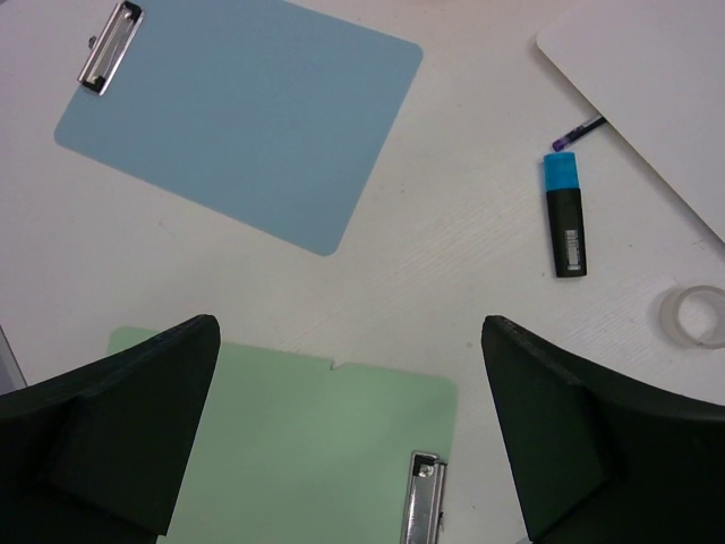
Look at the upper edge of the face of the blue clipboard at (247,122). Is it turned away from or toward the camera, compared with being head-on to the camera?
Away.
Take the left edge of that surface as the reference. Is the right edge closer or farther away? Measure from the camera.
Closer.
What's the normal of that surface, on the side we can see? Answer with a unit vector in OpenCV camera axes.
[-0.10, -0.16, -0.98]
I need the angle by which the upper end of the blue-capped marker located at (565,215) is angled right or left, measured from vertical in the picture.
Left by 6 degrees.
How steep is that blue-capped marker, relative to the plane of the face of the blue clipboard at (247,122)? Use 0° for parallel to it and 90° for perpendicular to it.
2 degrees.
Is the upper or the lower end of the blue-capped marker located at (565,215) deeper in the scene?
Upper.
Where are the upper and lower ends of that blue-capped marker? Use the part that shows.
(558,152) and (572,276)
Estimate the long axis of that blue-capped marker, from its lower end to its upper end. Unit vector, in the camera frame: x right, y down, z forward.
[-0.05, -0.99, 0.13]
